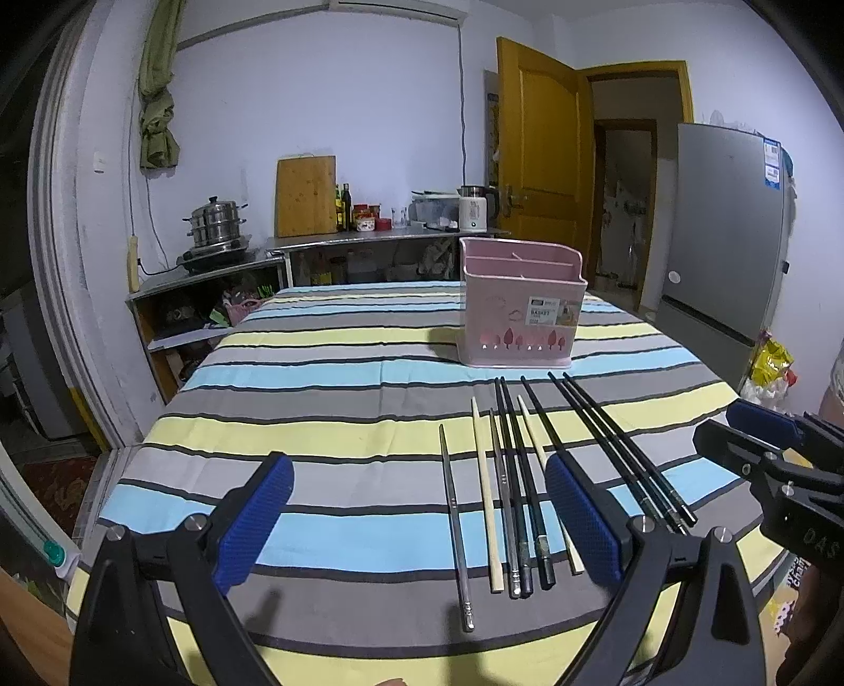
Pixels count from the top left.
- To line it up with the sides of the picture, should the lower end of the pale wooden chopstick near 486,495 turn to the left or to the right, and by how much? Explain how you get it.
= Ends: lower 497,592; upper 472,397
Result: Turn it 7° to the left.
